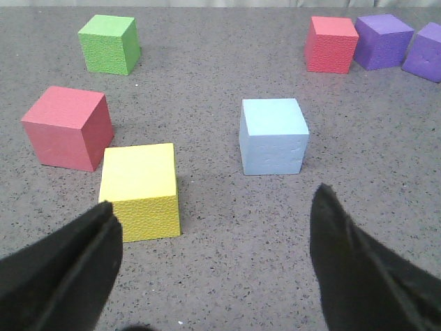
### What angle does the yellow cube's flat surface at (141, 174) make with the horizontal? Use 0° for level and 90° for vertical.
1 degree

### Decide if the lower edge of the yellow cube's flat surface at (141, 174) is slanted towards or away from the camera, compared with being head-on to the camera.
towards the camera

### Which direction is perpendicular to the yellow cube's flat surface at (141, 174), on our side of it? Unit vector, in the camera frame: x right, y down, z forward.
(0.03, -0.68, -0.73)

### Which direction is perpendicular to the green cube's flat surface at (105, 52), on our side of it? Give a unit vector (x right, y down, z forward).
(-0.12, 0.73, -0.68)

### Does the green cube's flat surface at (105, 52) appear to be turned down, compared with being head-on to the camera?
yes

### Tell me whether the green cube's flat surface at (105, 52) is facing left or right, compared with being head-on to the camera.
left

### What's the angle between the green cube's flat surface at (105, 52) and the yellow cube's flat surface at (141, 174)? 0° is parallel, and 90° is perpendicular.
90 degrees

